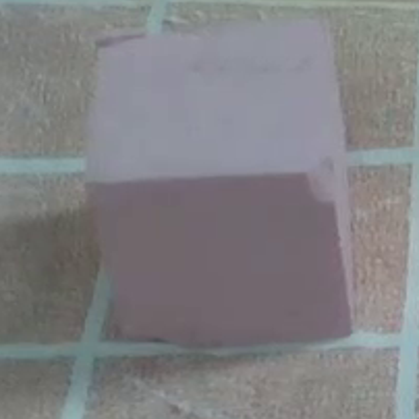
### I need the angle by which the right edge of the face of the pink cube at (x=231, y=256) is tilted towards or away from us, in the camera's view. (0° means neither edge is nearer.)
Towards by 6 deg.

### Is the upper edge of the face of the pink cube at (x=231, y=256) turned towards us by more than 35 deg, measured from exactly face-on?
Yep.

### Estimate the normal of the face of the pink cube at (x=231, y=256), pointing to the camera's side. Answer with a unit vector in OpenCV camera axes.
[-0.09, 0.70, -0.71]

